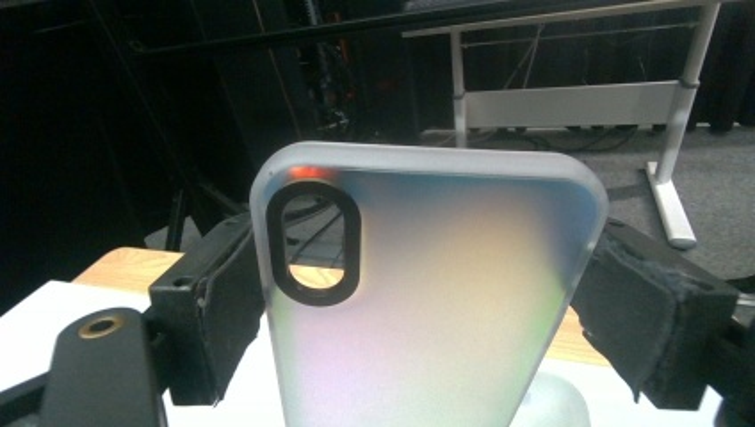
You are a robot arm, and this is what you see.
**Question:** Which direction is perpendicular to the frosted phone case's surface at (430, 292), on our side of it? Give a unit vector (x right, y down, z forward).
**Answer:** [0.00, 0.49, -0.87]

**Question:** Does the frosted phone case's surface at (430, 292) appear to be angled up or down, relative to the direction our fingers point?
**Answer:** down

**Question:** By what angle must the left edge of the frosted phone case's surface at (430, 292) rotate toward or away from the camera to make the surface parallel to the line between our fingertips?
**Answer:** 0 degrees

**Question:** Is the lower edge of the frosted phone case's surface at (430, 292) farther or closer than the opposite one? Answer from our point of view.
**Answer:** farther

